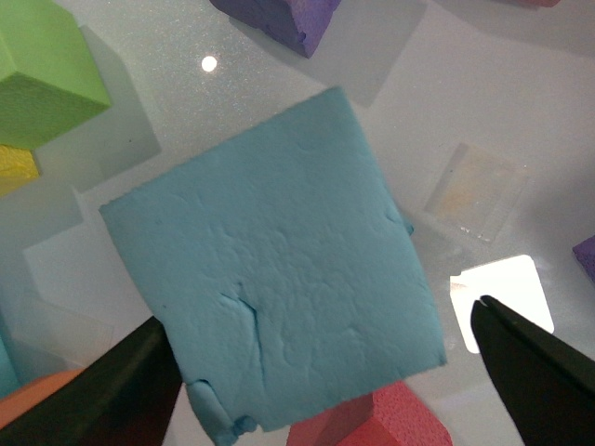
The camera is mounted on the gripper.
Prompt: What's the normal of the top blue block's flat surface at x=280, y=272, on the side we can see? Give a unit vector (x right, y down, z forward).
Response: (-0.15, 0.02, -0.99)

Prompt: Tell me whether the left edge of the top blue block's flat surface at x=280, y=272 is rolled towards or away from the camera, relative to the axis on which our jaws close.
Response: away from the camera

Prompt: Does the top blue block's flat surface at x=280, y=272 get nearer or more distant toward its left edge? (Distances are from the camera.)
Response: more distant

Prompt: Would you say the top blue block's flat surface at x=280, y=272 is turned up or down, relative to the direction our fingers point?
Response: up

